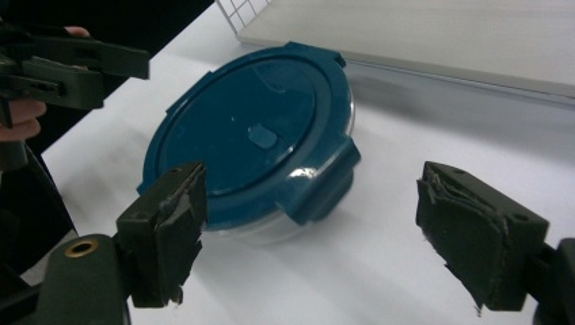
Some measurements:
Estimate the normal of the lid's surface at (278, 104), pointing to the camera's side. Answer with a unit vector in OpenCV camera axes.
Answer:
[-0.37, -0.54, -0.76]
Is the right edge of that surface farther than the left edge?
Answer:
No.
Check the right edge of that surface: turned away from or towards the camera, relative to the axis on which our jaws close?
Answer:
Towards.
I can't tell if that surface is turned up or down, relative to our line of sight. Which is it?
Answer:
Up.
